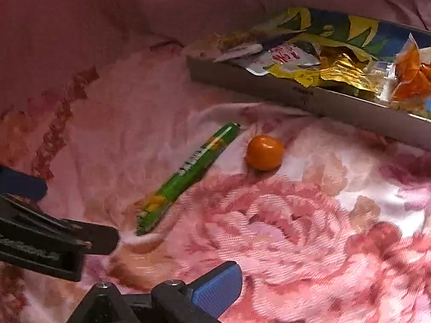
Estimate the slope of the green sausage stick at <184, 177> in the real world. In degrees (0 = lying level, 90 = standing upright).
1 degree

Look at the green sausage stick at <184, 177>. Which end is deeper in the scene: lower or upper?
the upper end

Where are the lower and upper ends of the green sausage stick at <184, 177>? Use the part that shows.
<134, 232> and <237, 124>

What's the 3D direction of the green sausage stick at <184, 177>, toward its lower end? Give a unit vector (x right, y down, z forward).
[-0.62, 0.62, -0.47]

